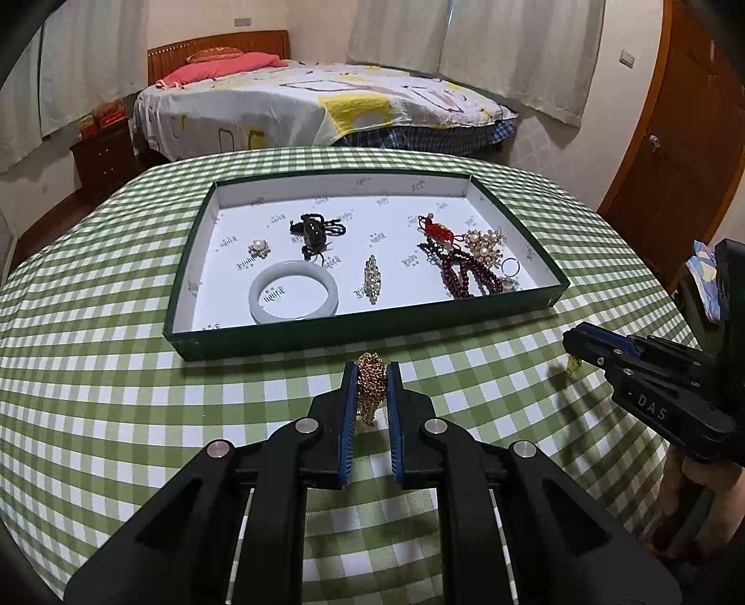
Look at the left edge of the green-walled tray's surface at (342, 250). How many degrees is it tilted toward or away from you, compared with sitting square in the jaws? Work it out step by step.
Normal (right, down, forward): x=0.11, y=-0.64, z=-0.76
Line between the fingertips: x=1.00, y=0.01, z=0.01
Result: toward by 6 degrees
